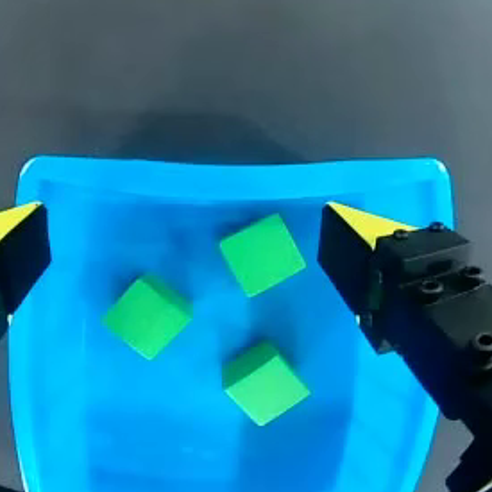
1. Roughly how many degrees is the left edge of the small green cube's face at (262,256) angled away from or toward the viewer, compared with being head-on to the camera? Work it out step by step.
Normal (right, down, forward): [0.16, 0.03, -0.99]
Result: Toward by 12 degrees.
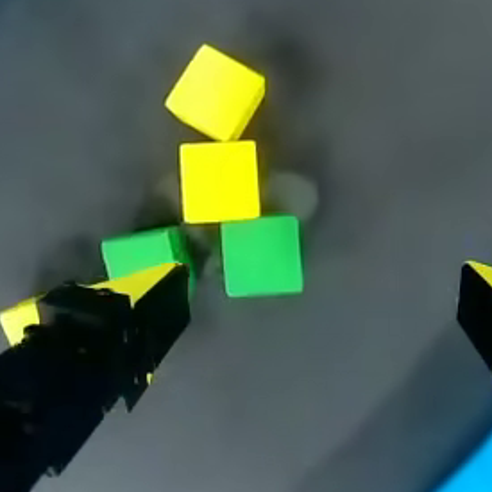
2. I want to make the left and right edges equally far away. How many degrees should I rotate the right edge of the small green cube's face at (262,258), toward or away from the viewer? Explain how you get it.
Normal (right, down, forward): [-0.05, 0.12, -0.99]
Result: 0 degrees.
